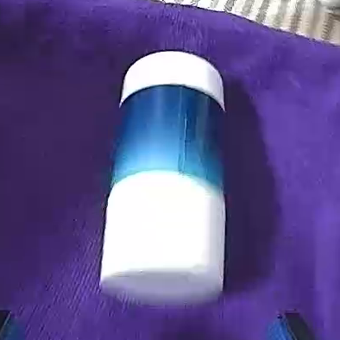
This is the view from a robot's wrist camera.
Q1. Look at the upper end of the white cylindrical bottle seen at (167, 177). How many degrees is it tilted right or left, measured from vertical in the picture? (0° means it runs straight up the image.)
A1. Right by 5°

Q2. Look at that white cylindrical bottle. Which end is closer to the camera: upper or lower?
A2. The lower end

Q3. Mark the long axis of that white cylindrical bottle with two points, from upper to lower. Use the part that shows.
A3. (178, 51) and (156, 303)

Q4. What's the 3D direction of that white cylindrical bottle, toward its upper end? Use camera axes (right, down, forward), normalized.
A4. x=0.08, y=-0.87, z=0.49

